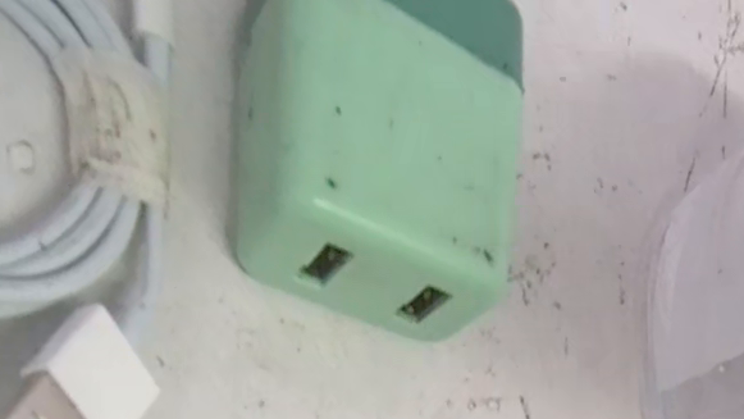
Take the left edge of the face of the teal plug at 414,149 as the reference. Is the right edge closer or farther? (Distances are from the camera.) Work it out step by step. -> Normal (right, down, forward): x=0.47, y=-0.39, z=-0.79
Result: farther
